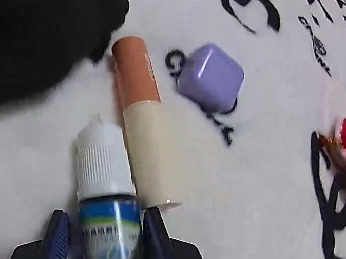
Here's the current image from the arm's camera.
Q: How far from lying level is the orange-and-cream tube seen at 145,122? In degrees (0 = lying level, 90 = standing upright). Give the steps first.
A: Ends: upper 126,37; lower 163,208
Axis, lower to upper (right, down, forward): x=-0.22, y=-0.91, z=0.36
Up: x=0.53, y=-0.39, z=-0.76
Result: 2°
